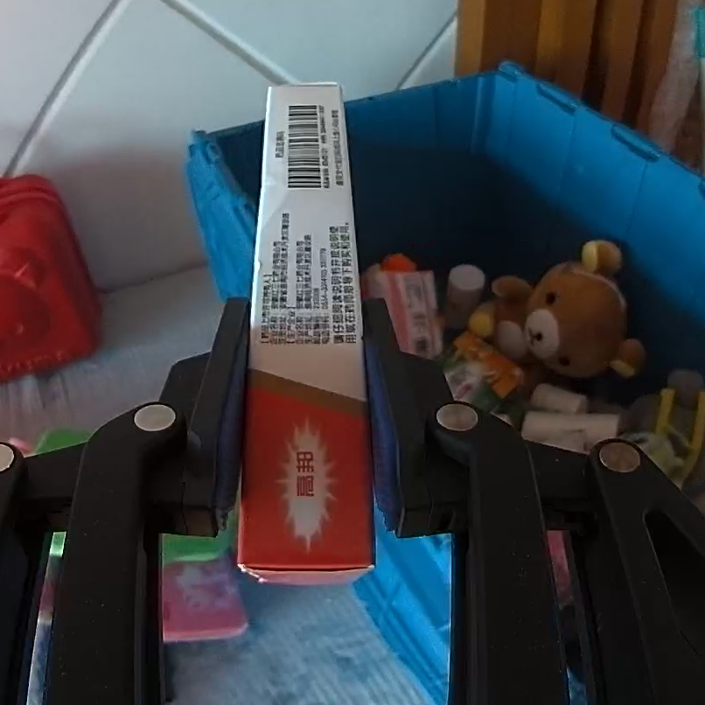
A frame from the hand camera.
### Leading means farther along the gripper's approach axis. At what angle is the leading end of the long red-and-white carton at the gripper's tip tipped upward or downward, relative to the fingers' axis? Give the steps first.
Ends: upper column 306, row 83; lower column 302, row 583
Axis, lower to upper (right, down, forward): [-0.04, -0.90, 0.43]
Fingers: [-0.08, -0.56, 0.82]
Result: 30 degrees up

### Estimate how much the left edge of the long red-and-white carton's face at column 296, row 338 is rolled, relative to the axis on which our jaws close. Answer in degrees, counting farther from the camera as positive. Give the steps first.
Normal (right, down, forward): [0.05, -0.43, -0.90]
Line between the fingertips: [1.00, -0.01, 0.09]
Result: 2

